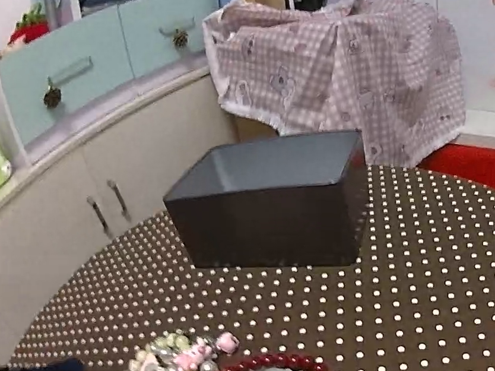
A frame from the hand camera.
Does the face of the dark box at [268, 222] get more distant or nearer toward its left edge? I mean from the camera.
More distant
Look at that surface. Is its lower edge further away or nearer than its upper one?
Further away
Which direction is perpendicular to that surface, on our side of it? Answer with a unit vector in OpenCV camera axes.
(-0.36, 0.52, -0.78)
